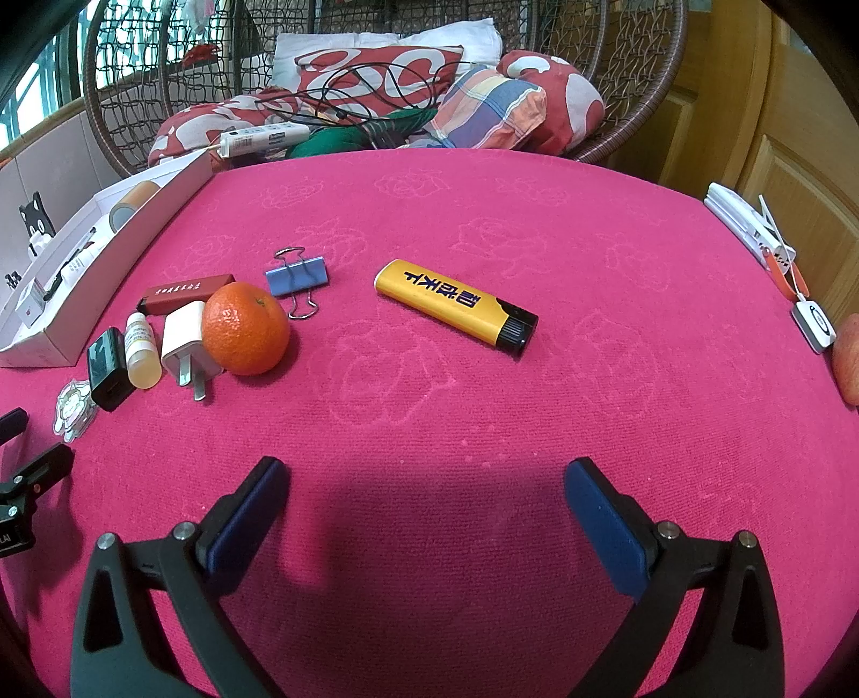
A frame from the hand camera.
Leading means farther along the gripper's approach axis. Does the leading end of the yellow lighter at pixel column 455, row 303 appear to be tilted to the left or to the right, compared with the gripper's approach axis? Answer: to the left
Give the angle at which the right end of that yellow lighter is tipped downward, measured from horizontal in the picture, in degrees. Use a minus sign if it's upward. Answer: 25
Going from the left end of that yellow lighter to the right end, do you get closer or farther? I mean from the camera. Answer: closer
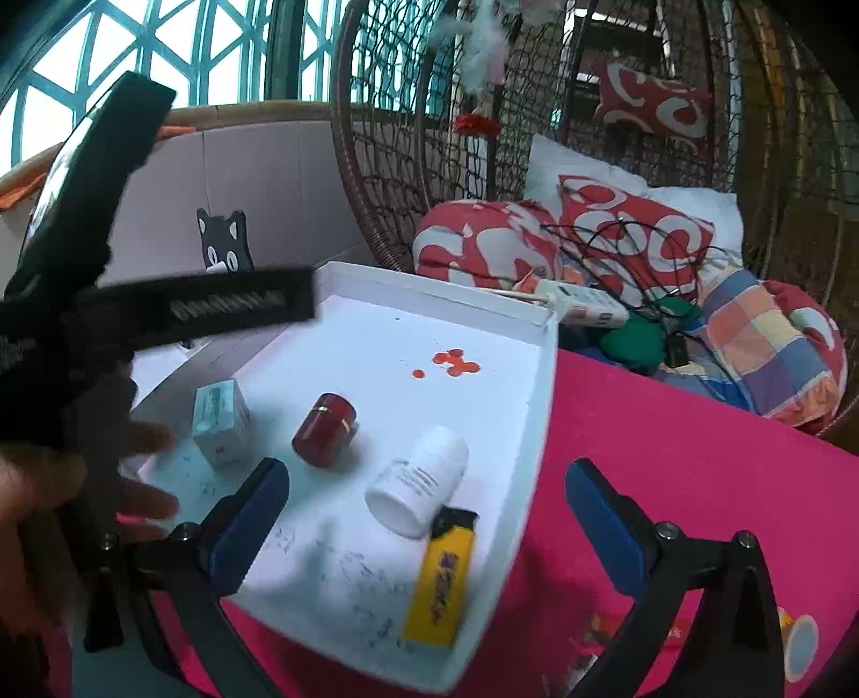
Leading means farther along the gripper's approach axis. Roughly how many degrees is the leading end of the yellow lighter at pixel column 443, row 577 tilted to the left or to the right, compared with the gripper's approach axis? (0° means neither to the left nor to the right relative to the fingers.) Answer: 14° to the right
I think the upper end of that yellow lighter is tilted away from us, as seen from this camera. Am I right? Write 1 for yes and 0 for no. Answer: 1
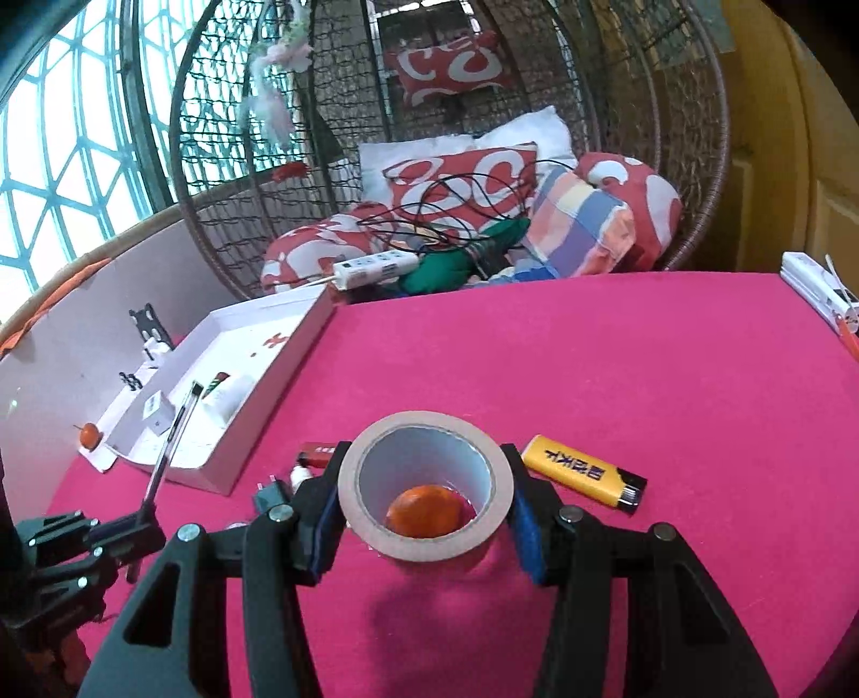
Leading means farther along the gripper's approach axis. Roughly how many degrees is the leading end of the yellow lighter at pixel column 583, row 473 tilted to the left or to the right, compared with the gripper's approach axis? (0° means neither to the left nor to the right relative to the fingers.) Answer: 44° to the left
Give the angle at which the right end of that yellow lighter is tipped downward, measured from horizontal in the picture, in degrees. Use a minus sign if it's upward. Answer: 24
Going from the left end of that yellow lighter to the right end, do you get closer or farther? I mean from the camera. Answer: closer
